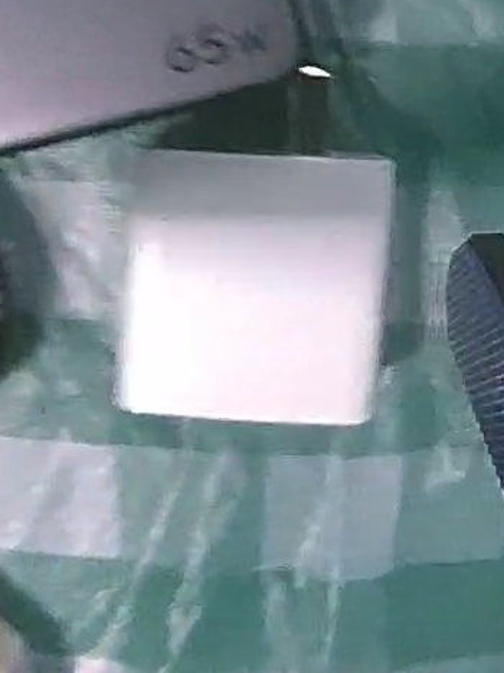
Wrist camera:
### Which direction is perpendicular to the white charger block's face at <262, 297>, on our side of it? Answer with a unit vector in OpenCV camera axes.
(0.00, 0.26, -0.97)

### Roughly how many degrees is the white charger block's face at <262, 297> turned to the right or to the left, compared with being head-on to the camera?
1 degree to the right

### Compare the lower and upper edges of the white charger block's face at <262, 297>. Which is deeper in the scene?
the lower edge

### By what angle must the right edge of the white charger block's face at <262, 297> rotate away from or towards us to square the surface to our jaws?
turn it 2 degrees away from us

